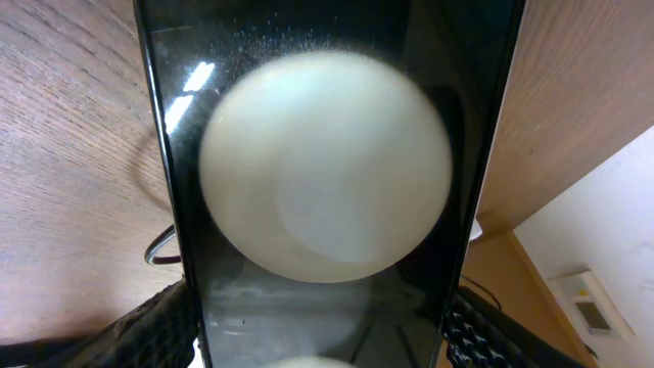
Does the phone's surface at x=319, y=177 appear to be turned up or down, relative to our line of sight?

Down

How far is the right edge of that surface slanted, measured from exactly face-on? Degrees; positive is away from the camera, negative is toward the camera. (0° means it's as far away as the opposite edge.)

0

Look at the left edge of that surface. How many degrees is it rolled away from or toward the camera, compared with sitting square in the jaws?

Toward by 2°

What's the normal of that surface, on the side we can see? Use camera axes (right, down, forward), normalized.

x=0.03, y=0.39, z=-0.92

